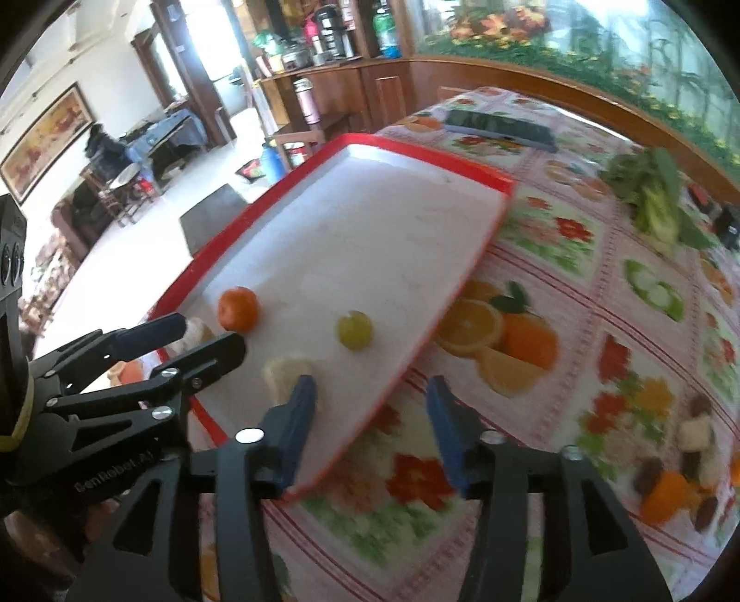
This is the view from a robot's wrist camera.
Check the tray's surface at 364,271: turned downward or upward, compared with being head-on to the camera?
upward
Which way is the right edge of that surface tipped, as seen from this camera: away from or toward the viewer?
toward the viewer
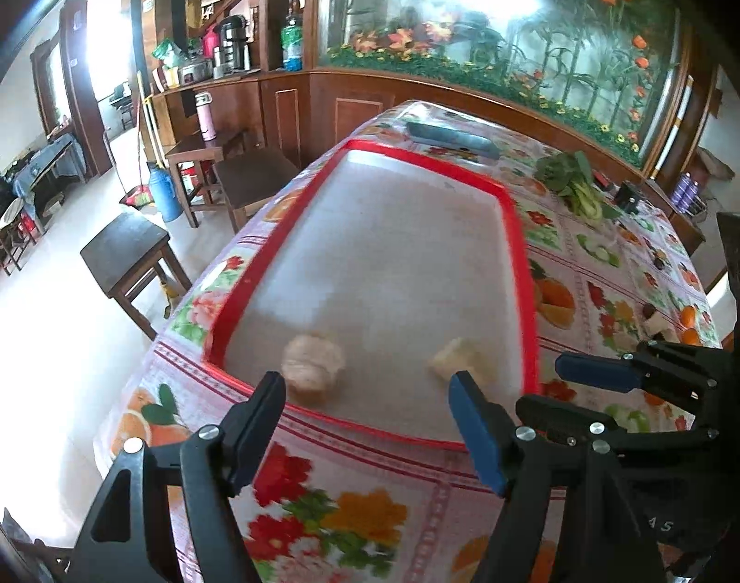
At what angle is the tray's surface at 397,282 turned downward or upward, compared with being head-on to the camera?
upward by 39°
